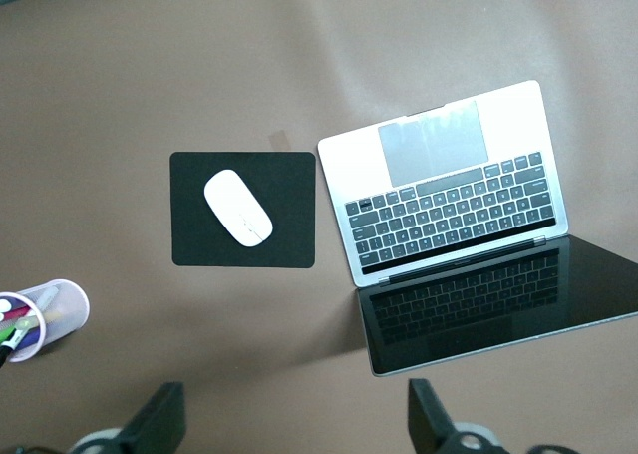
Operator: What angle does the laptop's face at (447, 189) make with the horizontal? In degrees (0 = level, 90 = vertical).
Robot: 1 degree.
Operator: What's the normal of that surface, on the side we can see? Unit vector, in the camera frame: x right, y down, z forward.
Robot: (-0.05, 0.08, -1.00)
